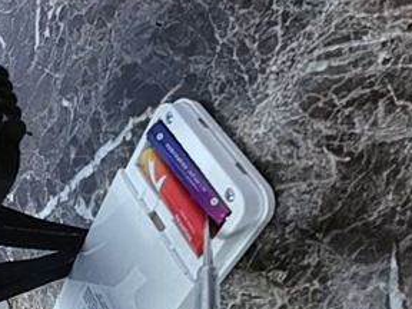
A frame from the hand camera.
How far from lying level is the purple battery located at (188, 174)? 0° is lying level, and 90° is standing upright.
3 degrees.
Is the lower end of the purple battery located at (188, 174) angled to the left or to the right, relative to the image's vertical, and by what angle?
To the right by 37 degrees.
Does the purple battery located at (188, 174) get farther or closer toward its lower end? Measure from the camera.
Closer.
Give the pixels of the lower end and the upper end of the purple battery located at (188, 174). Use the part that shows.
(224, 222) and (152, 126)
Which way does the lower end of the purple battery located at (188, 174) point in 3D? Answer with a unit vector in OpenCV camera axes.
[0.55, 0.68, -0.49]
